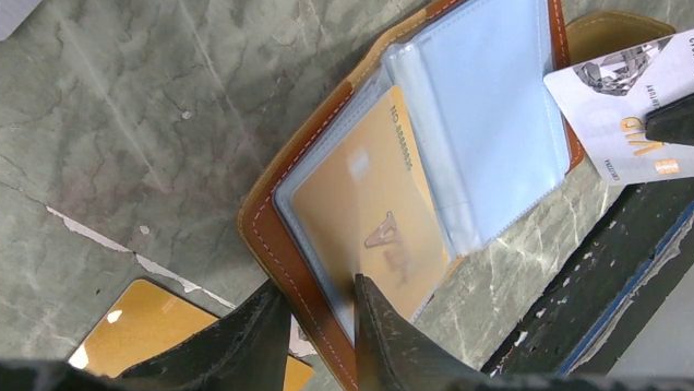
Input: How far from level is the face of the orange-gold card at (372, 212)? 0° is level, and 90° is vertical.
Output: 19°
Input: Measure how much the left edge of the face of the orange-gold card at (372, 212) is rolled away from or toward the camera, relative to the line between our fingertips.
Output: 46° toward
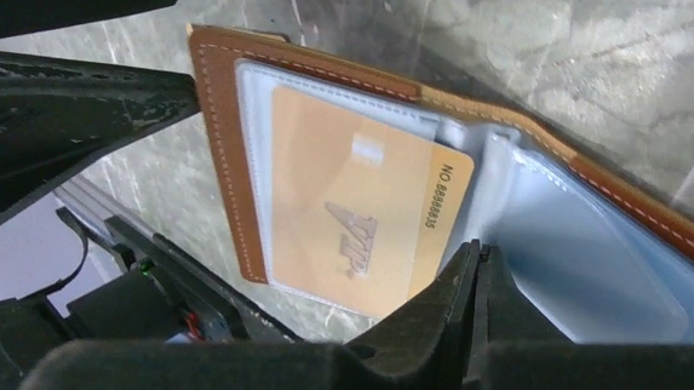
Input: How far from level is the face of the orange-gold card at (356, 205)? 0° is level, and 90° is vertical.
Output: 24°
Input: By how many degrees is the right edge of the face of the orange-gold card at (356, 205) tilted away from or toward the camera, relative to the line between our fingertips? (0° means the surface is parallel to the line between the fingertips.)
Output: 12° toward
